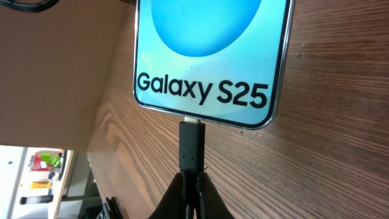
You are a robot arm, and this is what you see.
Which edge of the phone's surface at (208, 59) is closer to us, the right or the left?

Right.

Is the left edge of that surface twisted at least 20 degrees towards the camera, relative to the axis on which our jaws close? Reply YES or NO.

NO

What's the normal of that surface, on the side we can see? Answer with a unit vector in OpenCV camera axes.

(-0.49, 0.09, -0.87)

